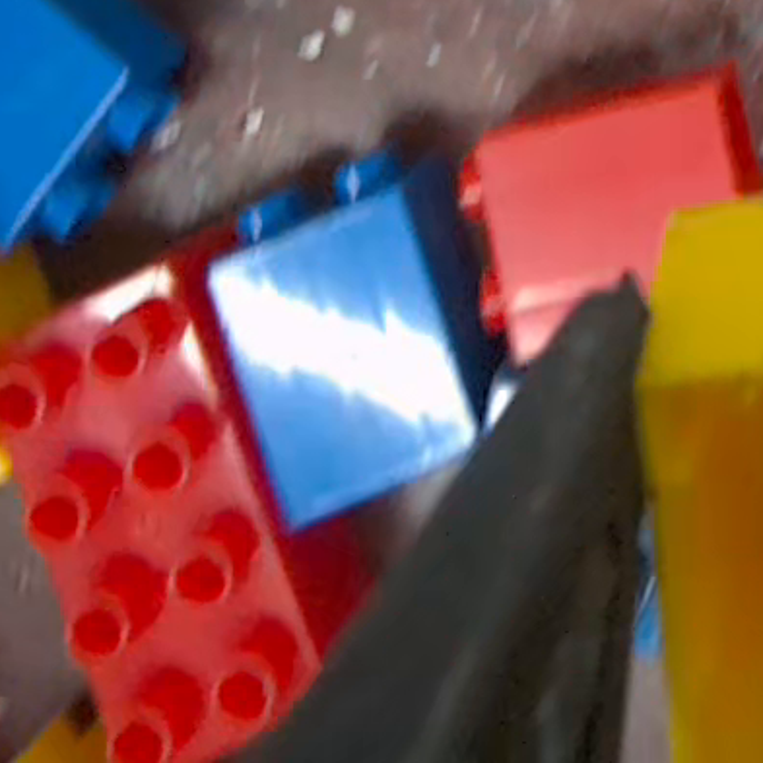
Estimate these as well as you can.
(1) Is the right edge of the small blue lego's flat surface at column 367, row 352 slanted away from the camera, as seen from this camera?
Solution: No
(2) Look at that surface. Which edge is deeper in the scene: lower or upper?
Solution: The lower edge
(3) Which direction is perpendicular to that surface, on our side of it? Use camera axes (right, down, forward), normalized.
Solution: x=-0.35, y=0.39, z=-0.85
